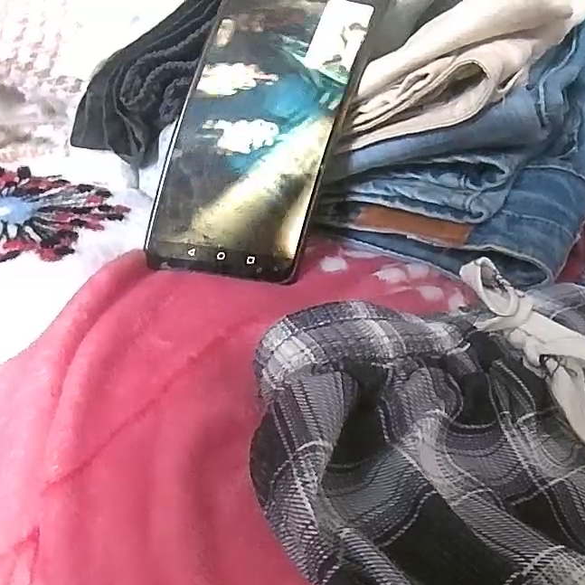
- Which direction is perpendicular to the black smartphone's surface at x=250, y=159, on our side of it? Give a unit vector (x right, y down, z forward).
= (0.04, 0.02, -1.00)
